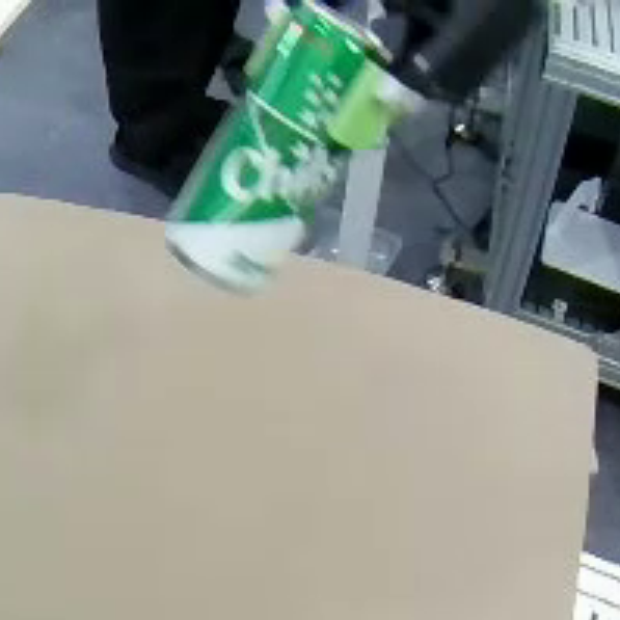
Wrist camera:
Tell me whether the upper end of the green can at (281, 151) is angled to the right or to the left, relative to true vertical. To the right.
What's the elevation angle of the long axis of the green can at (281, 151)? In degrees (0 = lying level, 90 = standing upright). 59°.
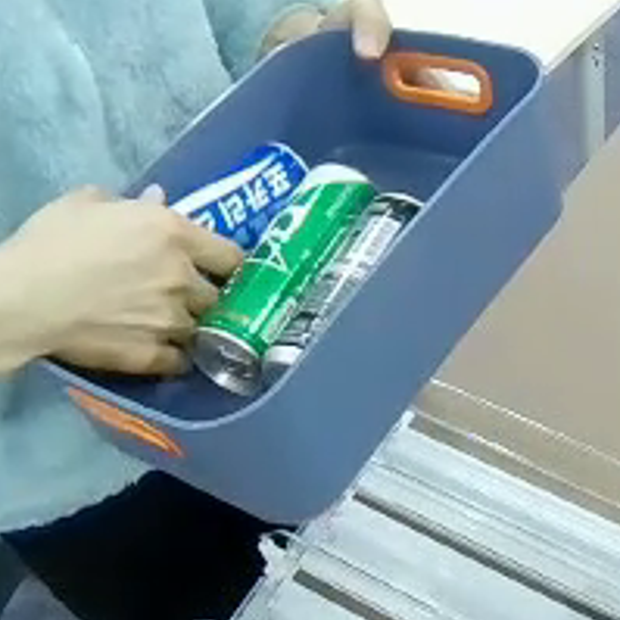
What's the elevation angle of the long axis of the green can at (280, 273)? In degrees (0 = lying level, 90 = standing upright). 5°.
